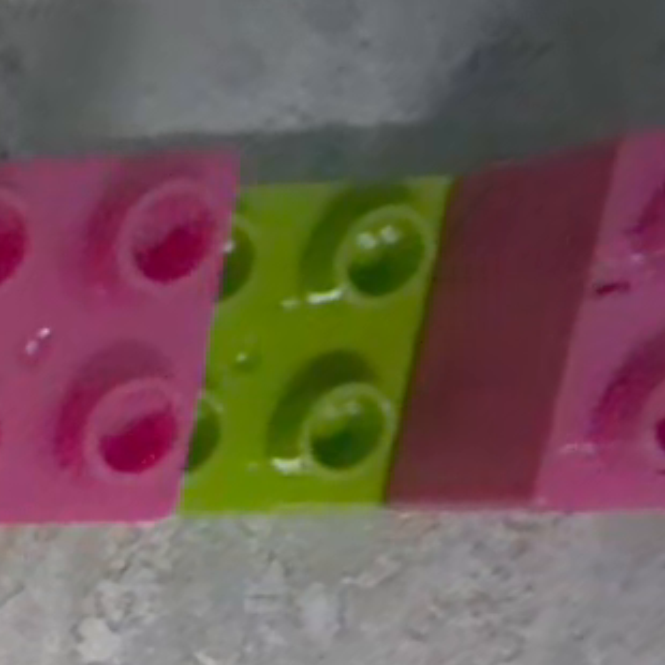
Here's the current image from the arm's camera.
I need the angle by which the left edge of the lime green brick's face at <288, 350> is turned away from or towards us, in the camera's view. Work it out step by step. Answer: Normal (right, down, forward): [0.58, -0.03, -0.81]
Result: Towards us by 35 degrees.
